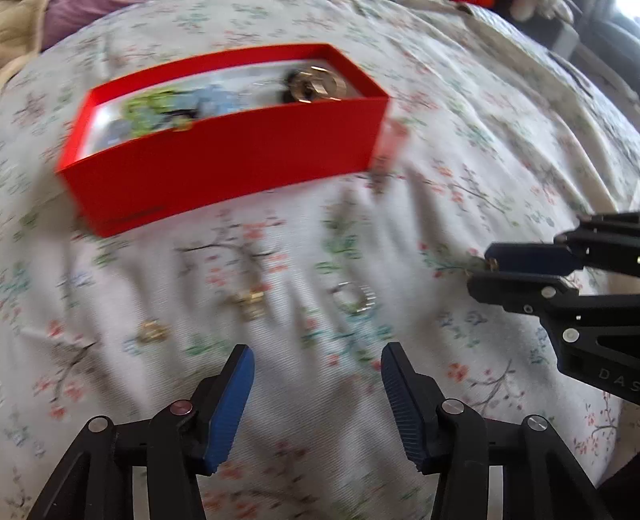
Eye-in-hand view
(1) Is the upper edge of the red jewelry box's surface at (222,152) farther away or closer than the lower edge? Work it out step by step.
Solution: Normal (right, down, forward): (0.37, 0.81, -0.45)
Result: closer
